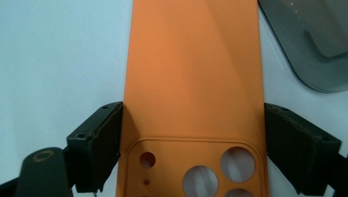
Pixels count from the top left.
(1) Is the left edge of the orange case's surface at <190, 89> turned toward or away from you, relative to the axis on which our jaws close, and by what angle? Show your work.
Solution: Normal (right, down, forward): [-0.03, -0.23, -0.97]
Line between the fingertips: [1.00, 0.01, 0.01]
Result: 2 deg away
